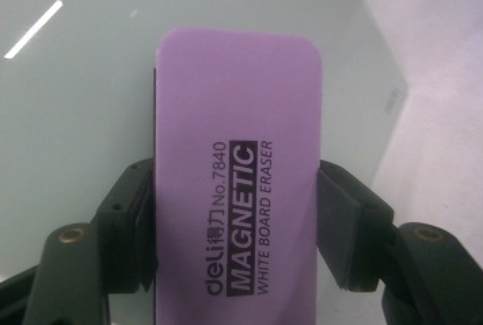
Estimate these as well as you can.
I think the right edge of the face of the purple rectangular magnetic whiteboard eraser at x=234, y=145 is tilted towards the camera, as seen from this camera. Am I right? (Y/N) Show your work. Normal (right, down, forward): (0.23, 0.03, -0.97)
Result: N
